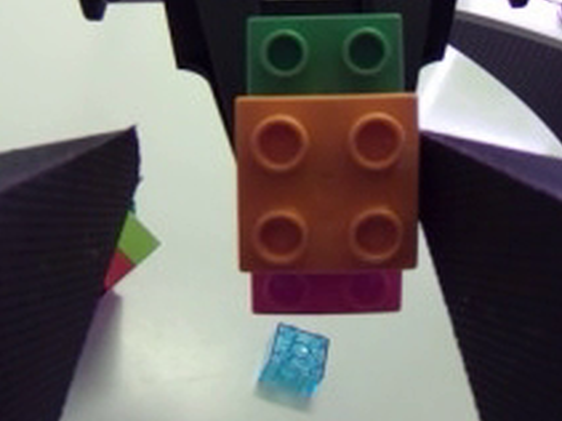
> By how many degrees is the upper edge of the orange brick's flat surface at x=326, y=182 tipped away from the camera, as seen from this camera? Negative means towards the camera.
-13
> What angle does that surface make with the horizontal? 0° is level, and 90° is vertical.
68 degrees
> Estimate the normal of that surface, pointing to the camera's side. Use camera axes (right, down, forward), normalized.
x=-0.04, y=0.26, z=-0.96
